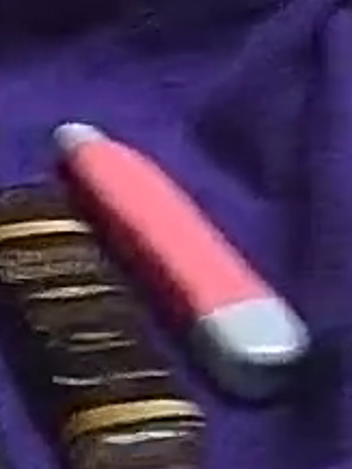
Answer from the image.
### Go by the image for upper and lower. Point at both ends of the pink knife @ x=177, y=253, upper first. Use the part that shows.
x=64, y=124 and x=284, y=386

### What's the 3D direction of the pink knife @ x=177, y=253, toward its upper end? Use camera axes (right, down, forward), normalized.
[-0.43, -0.52, 0.74]

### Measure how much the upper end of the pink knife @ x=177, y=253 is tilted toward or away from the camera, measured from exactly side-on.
48 deg away.

